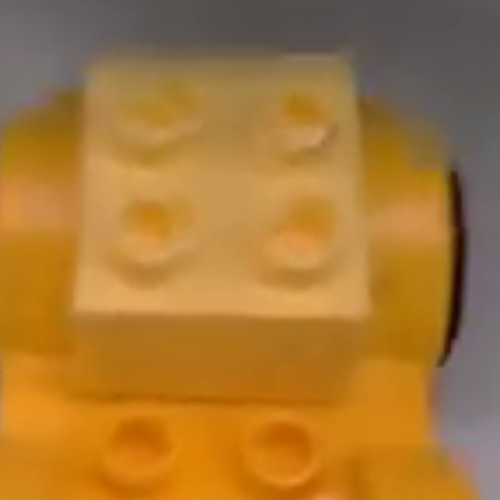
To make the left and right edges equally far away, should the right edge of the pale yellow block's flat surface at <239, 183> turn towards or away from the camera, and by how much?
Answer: Turn it 2 degrees towards the camera
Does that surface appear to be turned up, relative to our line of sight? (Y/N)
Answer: Y
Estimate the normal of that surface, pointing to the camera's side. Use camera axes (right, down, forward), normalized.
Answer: [0.03, -0.56, -0.83]
